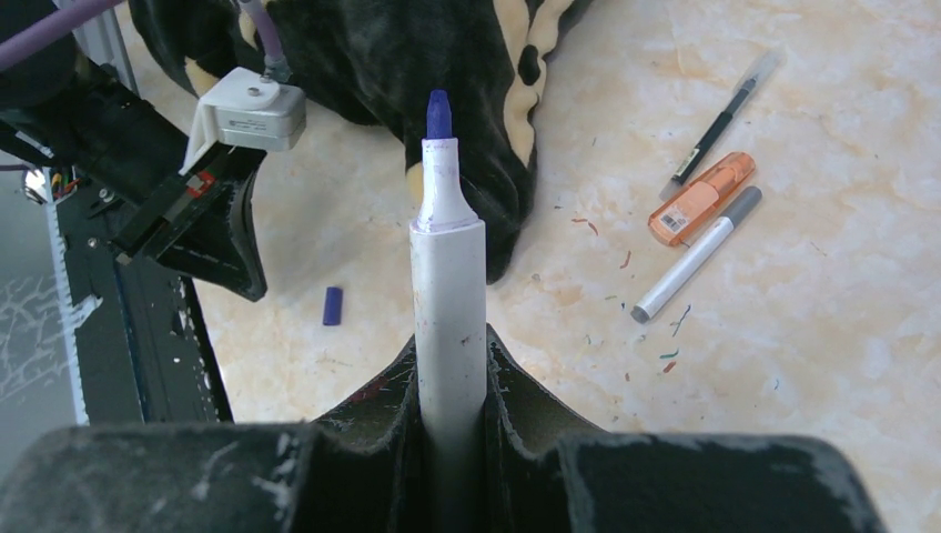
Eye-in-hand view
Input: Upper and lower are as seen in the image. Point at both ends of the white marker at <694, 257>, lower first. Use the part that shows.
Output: <635, 320> and <758, 189>
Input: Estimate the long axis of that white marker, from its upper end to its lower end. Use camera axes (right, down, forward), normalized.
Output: x=-0.70, y=0.71, z=-0.05
